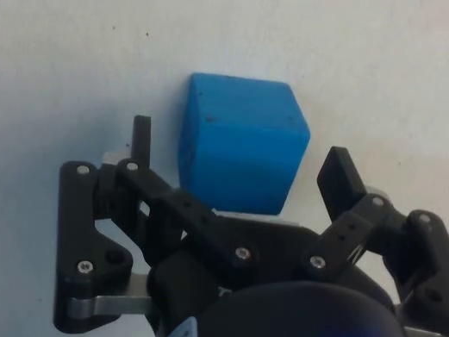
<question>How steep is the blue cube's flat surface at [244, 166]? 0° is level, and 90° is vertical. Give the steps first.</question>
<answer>Normal (right, down, forward): (0.13, 0.55, -0.83)
Up: (0.12, 0.56, -0.82)
Result: 1°.</answer>
